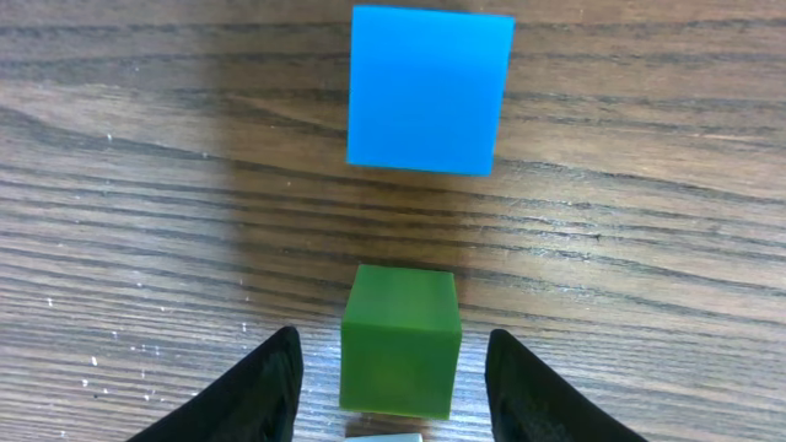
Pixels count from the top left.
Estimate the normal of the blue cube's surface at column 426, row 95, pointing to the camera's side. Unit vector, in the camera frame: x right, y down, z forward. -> (-0.09, 0.33, -0.94)
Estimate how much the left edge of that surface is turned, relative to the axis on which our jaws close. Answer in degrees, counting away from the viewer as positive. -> 4
